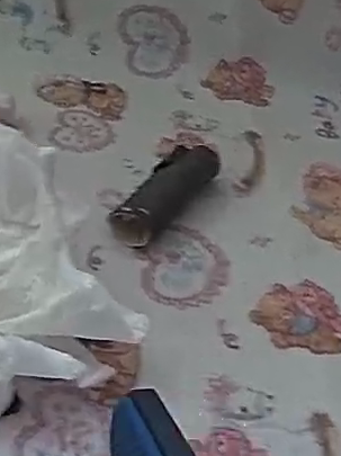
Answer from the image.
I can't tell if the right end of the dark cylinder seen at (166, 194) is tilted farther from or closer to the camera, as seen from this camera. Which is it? farther
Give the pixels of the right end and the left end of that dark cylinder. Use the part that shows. (213, 148) and (119, 239)
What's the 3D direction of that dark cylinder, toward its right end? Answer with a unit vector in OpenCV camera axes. x=0.54, y=-0.55, z=0.64
